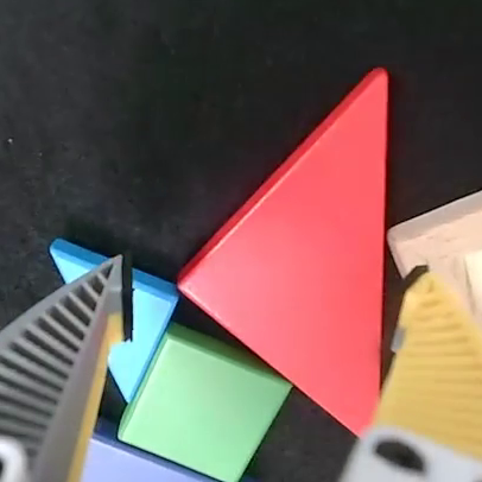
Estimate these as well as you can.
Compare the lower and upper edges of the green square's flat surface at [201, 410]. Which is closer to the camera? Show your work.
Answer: Normal (right, down, forward): [0.06, 0.38, -0.92]
Result: The upper edge
